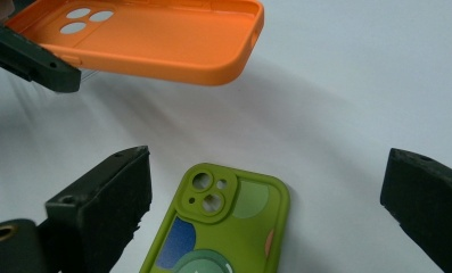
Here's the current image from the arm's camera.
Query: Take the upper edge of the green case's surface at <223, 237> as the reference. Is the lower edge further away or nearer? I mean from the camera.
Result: nearer
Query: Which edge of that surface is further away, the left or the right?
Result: left
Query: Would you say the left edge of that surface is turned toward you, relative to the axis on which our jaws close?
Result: no
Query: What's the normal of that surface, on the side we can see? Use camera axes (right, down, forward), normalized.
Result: [-0.21, -0.56, -0.80]
